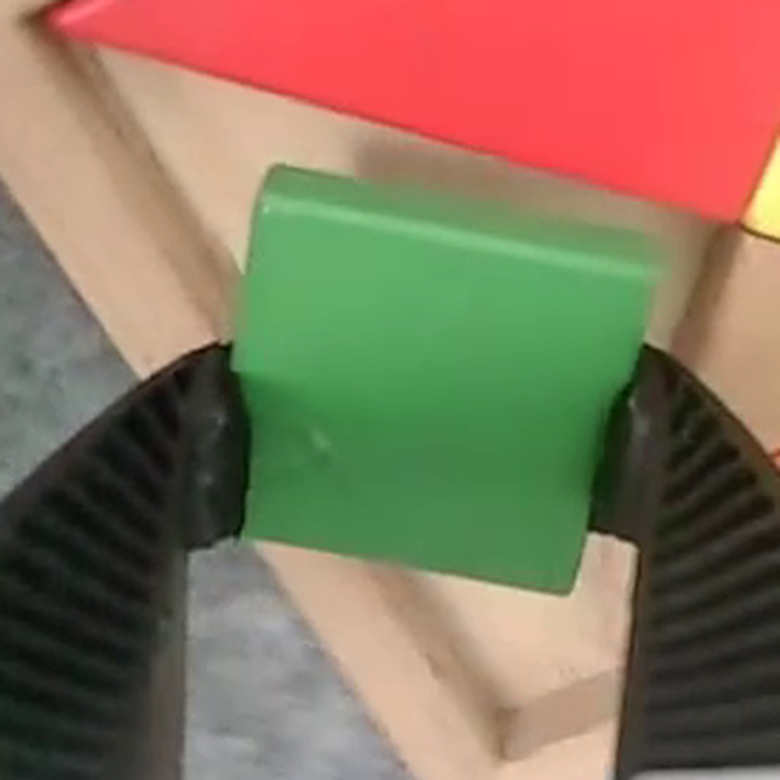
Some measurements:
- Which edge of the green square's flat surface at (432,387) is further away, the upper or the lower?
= Lower
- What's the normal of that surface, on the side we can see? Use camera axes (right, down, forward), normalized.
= x=-0.08, y=0.51, z=-0.86
